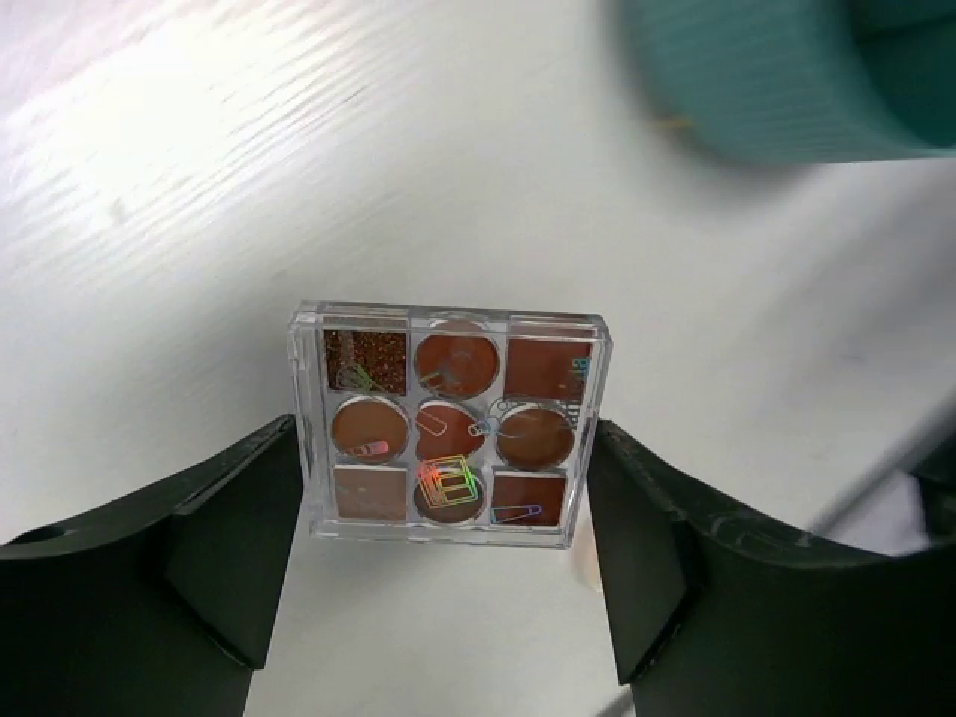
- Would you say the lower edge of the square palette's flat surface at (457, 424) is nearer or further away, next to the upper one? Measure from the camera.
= Further away
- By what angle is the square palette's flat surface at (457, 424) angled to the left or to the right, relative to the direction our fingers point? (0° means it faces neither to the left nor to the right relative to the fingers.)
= Right by 1°
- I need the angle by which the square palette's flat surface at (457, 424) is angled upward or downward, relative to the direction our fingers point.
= Up by 21°
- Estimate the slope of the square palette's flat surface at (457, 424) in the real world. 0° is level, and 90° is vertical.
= 24°
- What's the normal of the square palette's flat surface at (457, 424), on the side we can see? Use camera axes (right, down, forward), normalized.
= [0.02, 0.49, -0.87]
